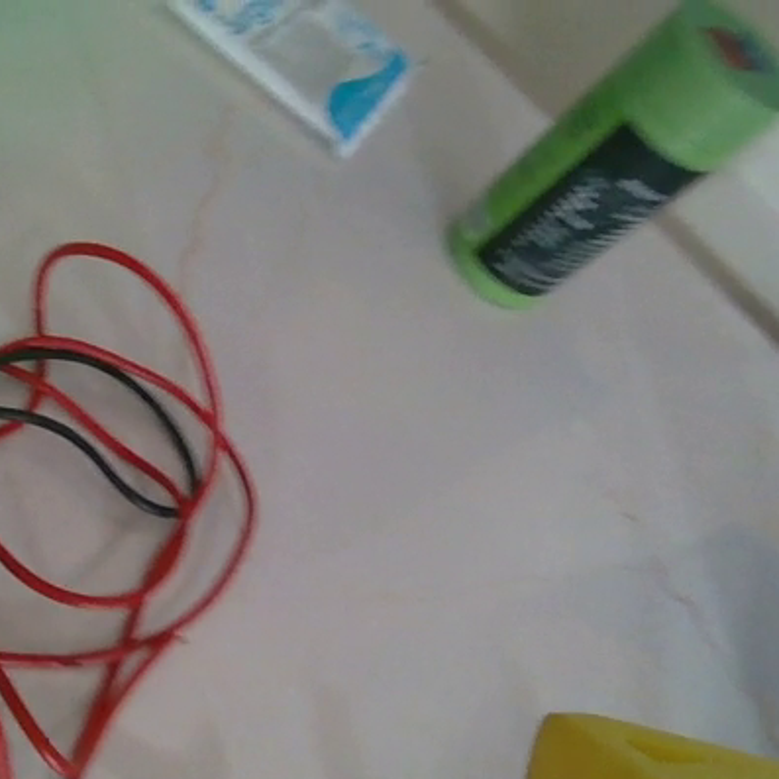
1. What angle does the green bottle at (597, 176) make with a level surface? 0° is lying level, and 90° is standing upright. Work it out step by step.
Ends: right (759, 34); left (472, 287)
Axis, left to right (right, down, forward): (0.56, -0.48, -0.67)
Up: (0.59, -0.46, -0.67)
Result: 88 deg.
